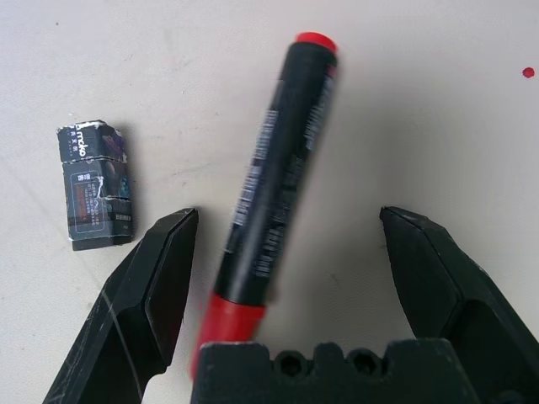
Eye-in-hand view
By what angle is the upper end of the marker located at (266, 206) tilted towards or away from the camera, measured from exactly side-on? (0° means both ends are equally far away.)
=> away by 1°
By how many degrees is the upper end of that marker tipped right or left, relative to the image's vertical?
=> right by 18°
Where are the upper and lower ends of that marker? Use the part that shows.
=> (320, 34) and (210, 382)
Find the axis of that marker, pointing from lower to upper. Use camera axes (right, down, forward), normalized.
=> [0.30, -0.95, 0.03]
